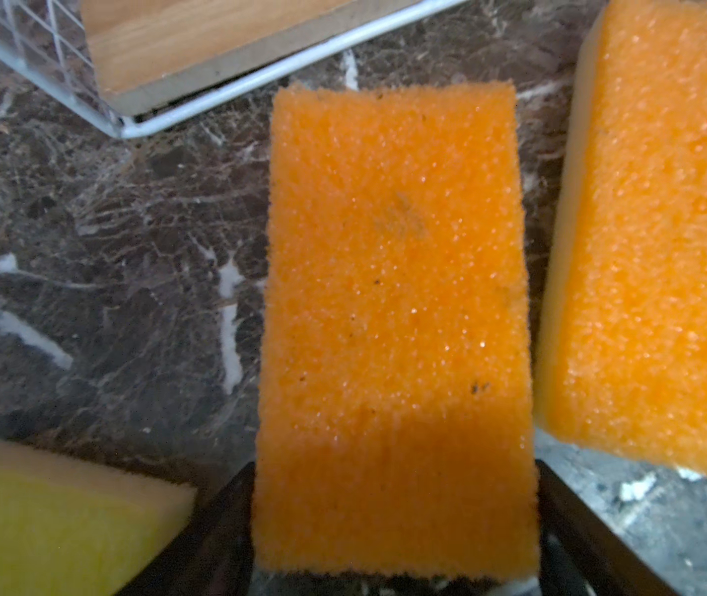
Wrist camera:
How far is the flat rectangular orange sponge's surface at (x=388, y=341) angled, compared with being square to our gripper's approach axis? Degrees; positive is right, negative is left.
-3
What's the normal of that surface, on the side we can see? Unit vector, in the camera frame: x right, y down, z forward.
x=-0.14, y=-0.11, z=-0.98
